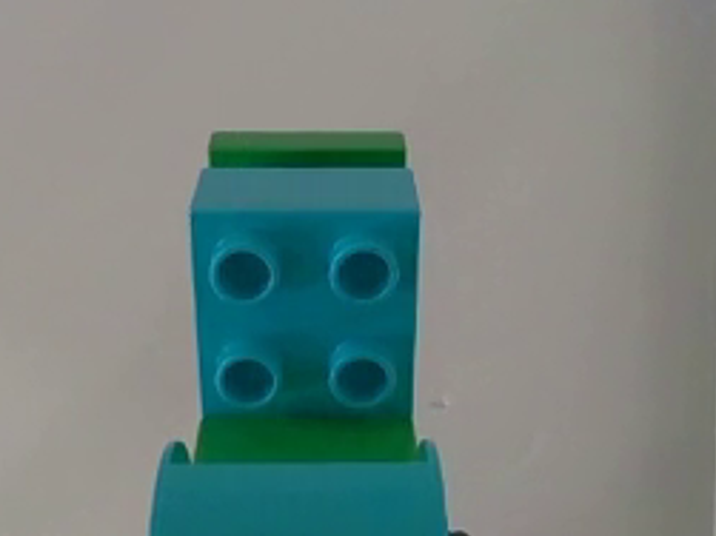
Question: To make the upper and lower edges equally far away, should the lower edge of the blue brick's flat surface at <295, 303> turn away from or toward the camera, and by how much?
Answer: turn it toward the camera by 15 degrees

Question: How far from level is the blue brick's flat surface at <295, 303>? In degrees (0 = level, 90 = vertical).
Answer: 88 degrees

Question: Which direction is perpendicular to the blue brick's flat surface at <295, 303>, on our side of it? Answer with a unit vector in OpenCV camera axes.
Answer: (0.01, 0.23, -0.97)

